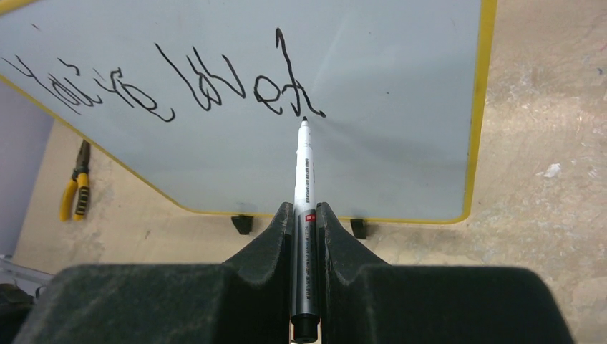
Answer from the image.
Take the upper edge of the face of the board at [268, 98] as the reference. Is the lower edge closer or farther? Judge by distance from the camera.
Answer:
farther
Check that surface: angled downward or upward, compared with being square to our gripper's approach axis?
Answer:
down
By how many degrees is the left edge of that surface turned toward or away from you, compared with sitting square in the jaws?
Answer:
away by 12 degrees
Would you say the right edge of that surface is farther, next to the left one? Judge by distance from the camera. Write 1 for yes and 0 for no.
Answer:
0
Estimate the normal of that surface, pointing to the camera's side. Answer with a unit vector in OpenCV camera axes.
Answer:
(-0.22, 0.83, -0.51)
